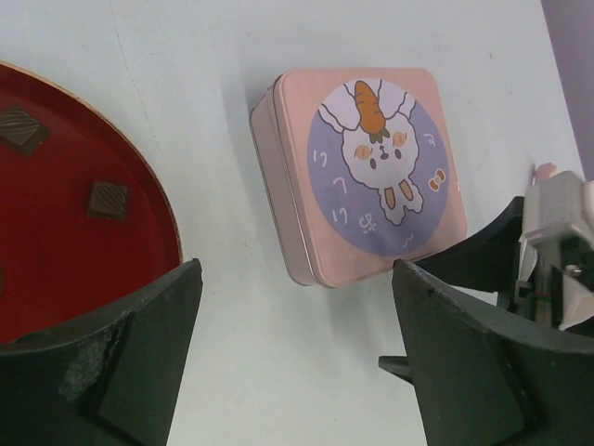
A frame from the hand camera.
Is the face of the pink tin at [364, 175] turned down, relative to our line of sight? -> no
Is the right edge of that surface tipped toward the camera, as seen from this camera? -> no
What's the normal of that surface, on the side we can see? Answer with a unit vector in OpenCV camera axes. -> x=0.43, y=-0.11, z=-0.89
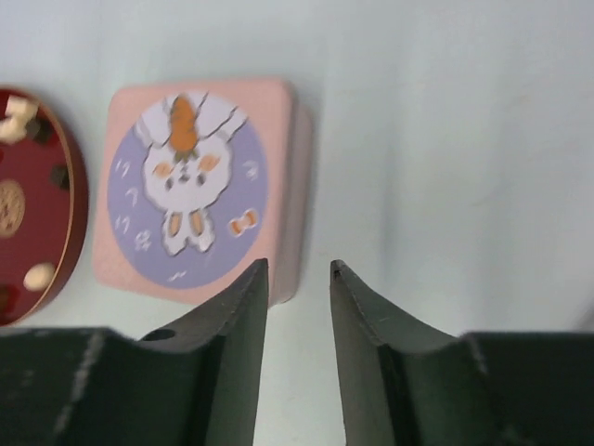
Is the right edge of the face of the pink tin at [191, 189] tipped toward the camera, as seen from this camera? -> yes
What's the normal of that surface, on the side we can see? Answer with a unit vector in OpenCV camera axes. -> x=-0.36, y=-0.03, z=-0.93
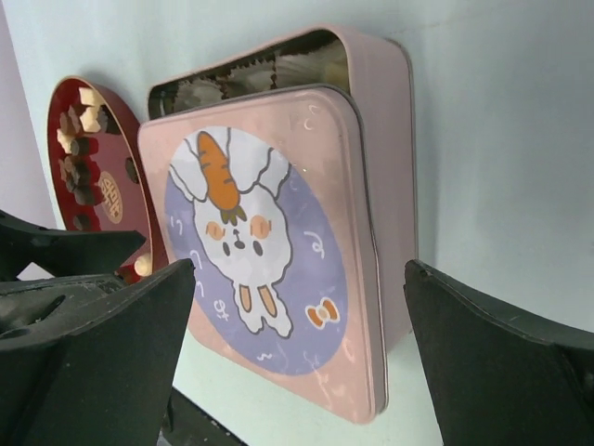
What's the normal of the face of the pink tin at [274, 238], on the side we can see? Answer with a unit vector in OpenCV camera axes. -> x=-0.66, y=0.25, z=-0.71
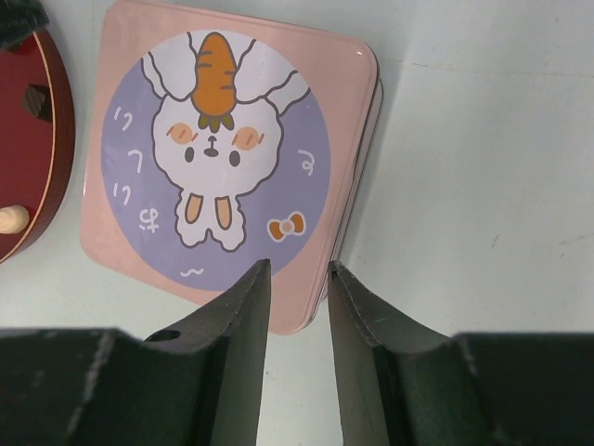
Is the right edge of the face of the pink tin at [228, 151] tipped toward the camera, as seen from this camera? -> yes
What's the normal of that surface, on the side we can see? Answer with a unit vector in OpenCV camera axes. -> x=-0.31, y=0.12, z=-0.94
